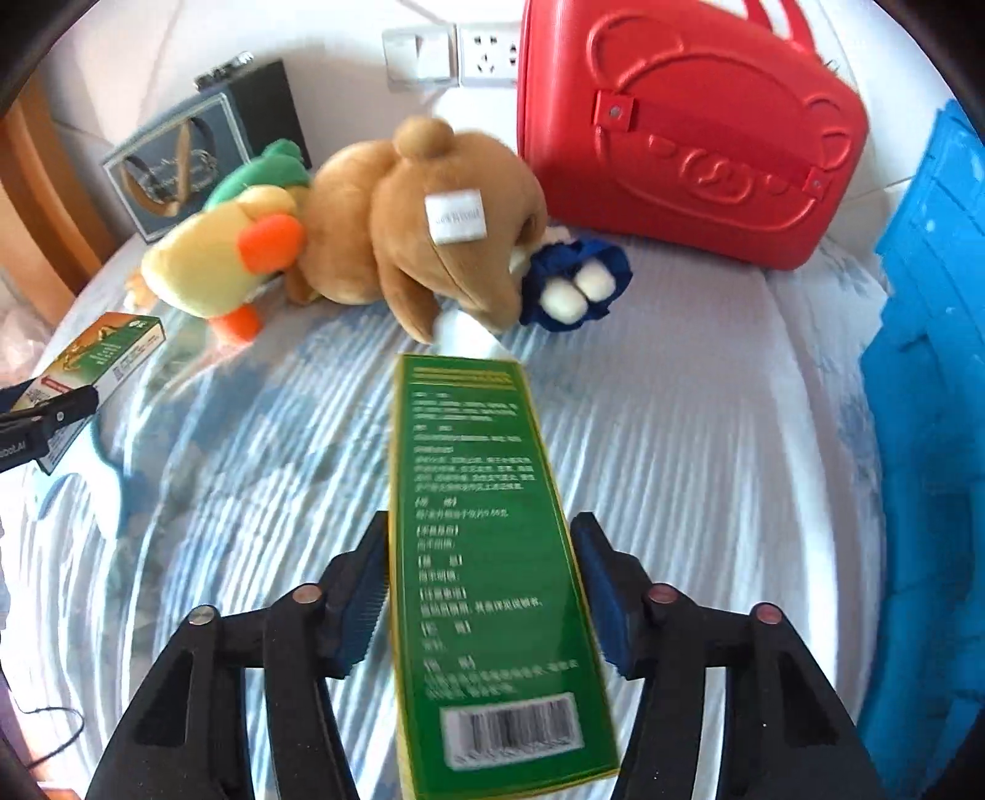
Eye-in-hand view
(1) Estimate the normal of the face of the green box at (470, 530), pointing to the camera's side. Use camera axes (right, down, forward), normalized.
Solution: x=0.16, y=-0.70, z=-0.69
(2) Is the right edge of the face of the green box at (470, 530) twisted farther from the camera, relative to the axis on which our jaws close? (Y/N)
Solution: Y
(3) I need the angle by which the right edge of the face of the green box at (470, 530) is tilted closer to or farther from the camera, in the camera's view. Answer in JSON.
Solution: {"direction": "farther", "degrees": 7}
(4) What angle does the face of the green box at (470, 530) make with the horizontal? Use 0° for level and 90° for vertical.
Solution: 19°
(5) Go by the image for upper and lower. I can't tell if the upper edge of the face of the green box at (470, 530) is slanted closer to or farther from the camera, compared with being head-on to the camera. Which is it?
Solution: farther
